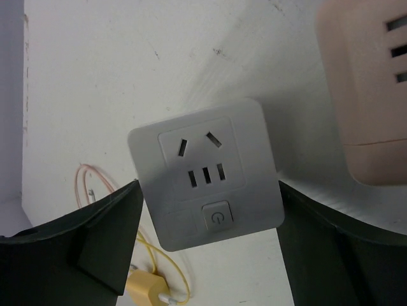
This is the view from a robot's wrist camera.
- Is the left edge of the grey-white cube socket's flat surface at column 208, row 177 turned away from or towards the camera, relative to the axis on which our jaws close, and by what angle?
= 0 degrees
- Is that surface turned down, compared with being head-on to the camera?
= Yes
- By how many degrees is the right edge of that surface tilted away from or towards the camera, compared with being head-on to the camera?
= 1 degree towards
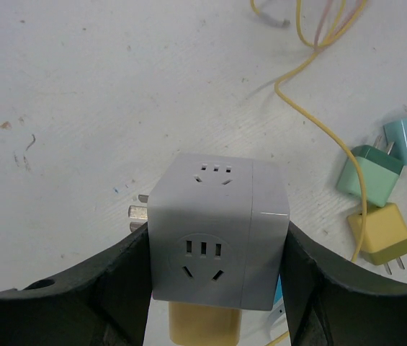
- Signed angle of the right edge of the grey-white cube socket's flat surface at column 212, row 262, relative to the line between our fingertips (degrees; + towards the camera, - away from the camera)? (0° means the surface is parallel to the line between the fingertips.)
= 3
